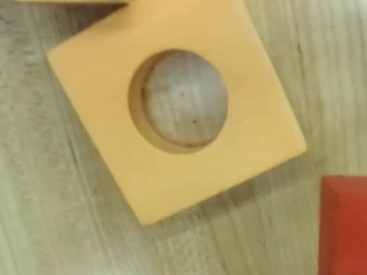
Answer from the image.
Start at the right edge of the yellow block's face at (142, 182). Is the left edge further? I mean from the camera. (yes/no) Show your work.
Normal (right, down, forward): (-0.18, 0.14, -0.97)
Result: yes

